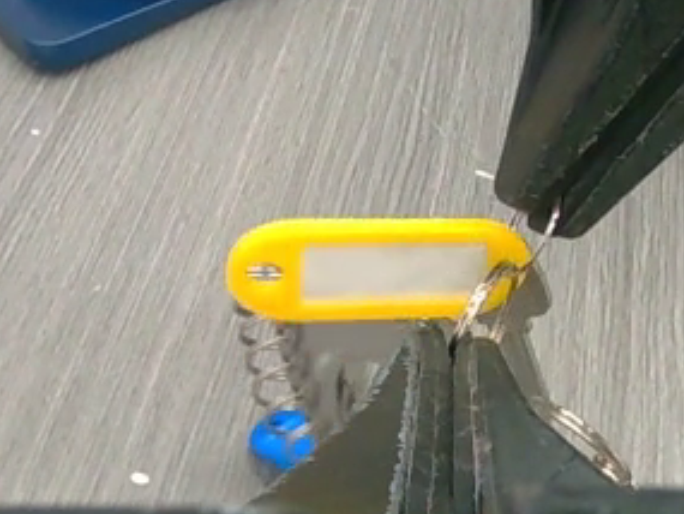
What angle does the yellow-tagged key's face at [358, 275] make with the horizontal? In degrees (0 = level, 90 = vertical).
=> 81 degrees
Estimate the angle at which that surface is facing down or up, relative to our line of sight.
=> 45 degrees down
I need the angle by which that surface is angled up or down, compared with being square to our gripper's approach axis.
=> 8 degrees up
